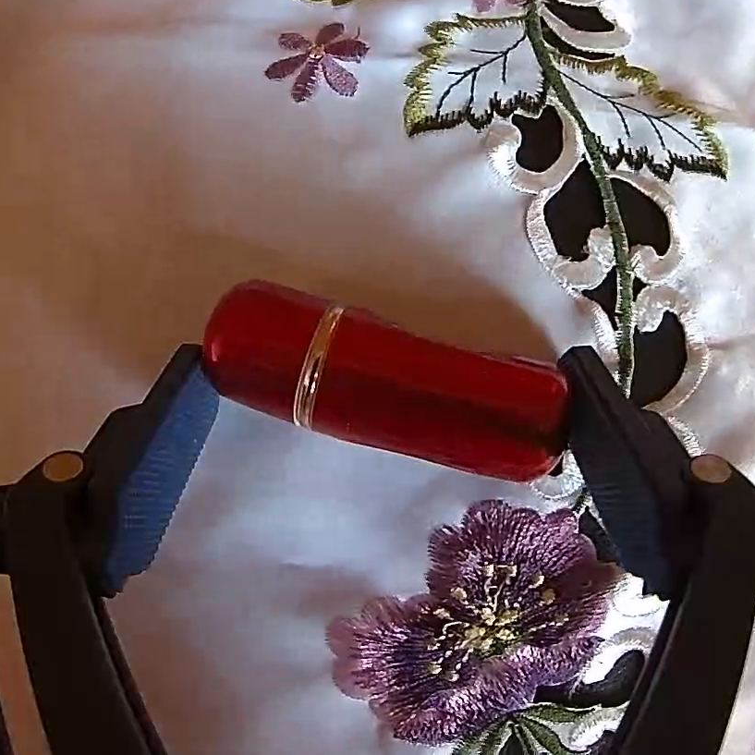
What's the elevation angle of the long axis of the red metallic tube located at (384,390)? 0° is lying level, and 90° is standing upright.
1°
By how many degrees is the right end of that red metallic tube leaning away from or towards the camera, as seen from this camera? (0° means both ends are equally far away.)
1° towards
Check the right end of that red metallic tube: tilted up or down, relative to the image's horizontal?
down
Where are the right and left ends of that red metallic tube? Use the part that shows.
(566,440) and (206,326)
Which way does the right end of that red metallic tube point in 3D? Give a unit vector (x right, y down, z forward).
(0.95, 0.31, -0.03)
